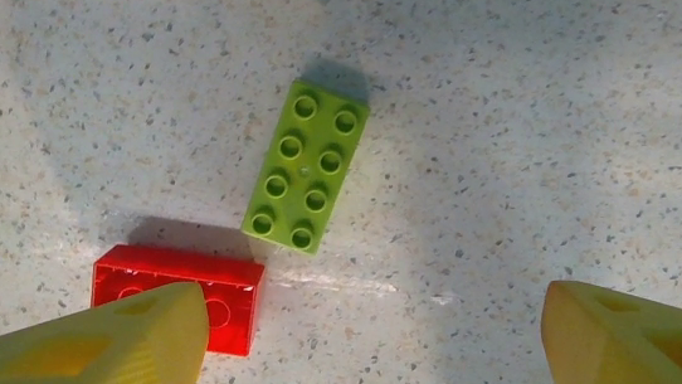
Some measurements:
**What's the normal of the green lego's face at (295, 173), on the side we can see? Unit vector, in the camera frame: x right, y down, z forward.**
x=-0.03, y=0.26, z=-0.96

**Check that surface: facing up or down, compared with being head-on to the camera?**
down

